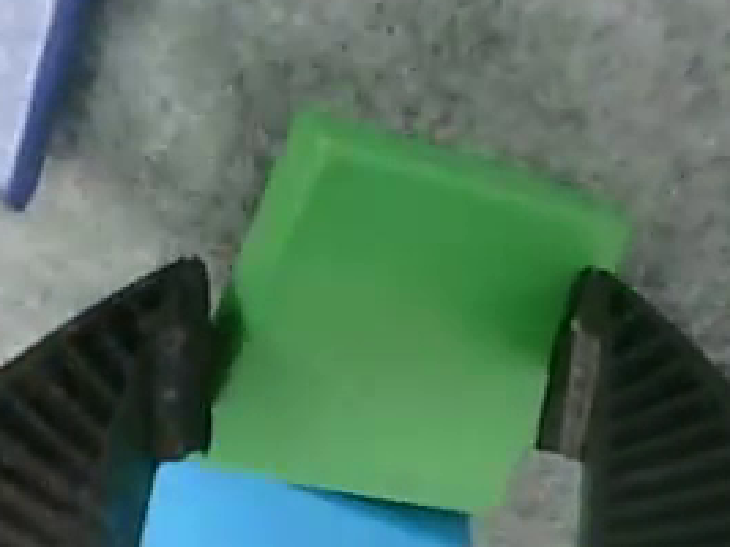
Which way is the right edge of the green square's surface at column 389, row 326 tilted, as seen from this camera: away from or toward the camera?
away
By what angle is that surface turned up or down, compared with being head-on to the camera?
35° down
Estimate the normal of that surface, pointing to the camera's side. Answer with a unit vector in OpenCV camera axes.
[0.13, 0.54, -0.83]
